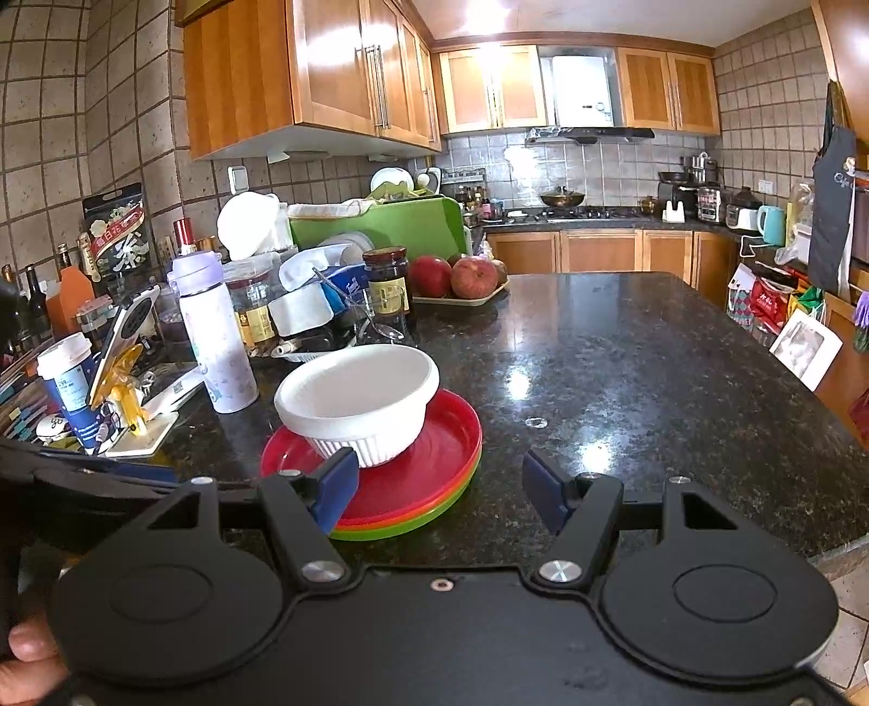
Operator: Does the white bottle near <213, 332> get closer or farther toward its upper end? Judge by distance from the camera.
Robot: closer
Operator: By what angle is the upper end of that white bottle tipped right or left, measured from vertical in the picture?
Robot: left by 17 degrees
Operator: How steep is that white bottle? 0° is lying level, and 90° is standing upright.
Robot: 89 degrees
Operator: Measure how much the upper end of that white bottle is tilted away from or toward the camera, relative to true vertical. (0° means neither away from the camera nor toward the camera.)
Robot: away by 1 degree
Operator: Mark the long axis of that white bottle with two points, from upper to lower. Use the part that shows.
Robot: <192, 253> and <239, 409>
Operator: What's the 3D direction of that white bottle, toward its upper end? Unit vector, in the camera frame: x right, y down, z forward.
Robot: (-0.13, -0.91, -0.39)
